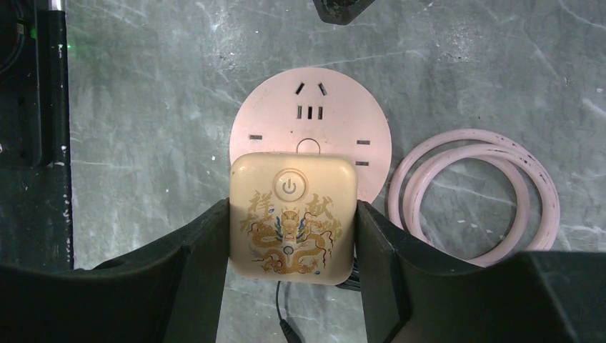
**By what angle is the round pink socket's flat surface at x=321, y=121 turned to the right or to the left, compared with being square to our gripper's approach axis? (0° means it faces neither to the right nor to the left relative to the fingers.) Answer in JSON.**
{"direction": "left", "degrees": 7}

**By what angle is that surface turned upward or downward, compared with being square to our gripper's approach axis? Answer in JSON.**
{"direction": "up", "degrees": 45}

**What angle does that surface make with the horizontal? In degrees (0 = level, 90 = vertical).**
1°

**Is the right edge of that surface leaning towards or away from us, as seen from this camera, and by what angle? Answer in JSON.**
{"direction": "towards", "degrees": 3}

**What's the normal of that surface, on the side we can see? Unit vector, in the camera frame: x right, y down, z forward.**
(-0.12, 0.09, -0.99)

